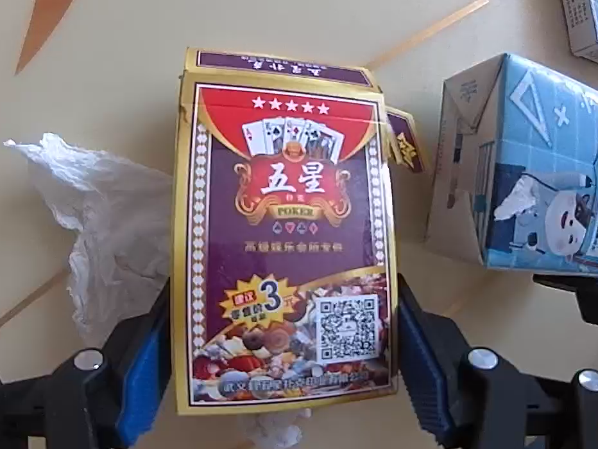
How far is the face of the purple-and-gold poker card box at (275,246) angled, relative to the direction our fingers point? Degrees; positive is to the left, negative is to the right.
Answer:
-16
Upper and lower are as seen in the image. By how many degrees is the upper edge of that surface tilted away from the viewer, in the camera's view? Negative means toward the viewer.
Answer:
6
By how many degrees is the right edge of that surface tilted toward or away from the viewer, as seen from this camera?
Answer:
Away from the viewer by 13°
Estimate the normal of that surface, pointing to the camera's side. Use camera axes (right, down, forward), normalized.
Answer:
x=0.28, y=-0.15, z=-0.95
